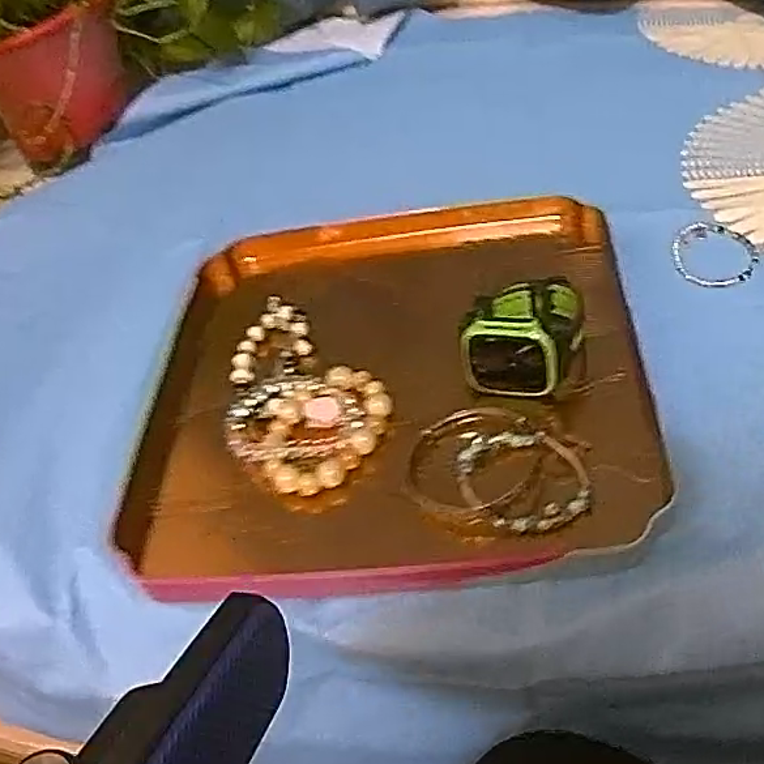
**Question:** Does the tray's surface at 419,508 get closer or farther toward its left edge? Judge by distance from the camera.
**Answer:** farther

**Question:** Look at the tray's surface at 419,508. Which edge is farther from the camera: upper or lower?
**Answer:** upper

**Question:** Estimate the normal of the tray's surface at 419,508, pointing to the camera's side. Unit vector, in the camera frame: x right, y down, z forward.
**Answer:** [-0.22, -0.70, -0.68]

